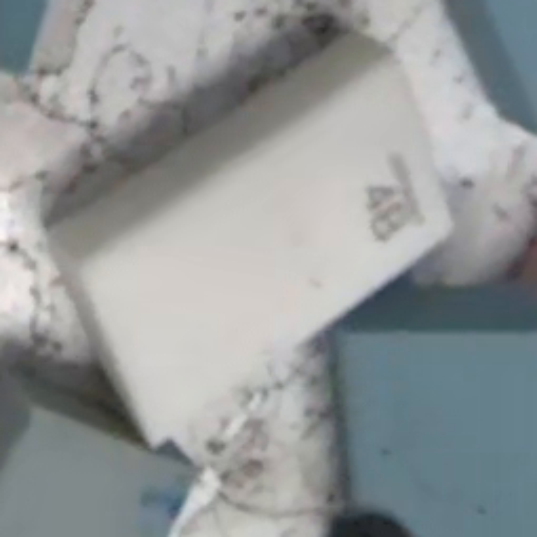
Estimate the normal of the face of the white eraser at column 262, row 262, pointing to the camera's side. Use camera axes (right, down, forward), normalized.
(0.55, 0.43, -0.72)

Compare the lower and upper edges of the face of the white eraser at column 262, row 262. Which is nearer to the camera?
the upper edge

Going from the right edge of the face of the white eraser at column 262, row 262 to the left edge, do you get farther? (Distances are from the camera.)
no

